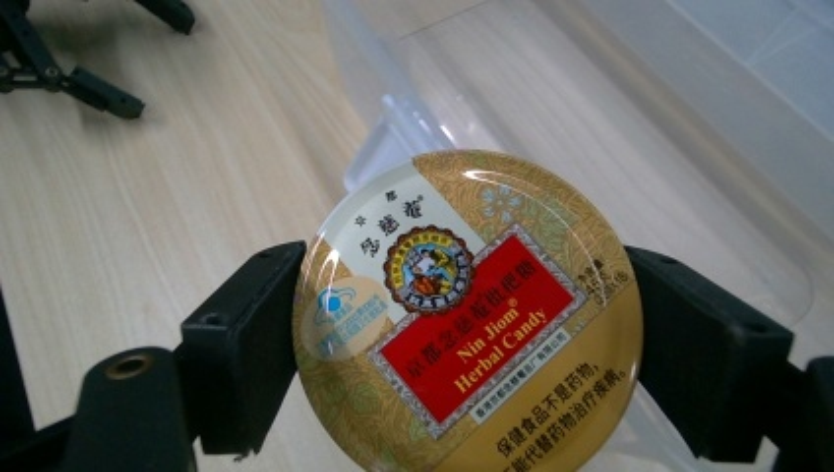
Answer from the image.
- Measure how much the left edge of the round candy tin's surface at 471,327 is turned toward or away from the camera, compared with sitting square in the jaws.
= away from the camera by 2°
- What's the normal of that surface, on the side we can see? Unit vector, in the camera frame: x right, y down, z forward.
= [-0.02, -0.22, -0.98]
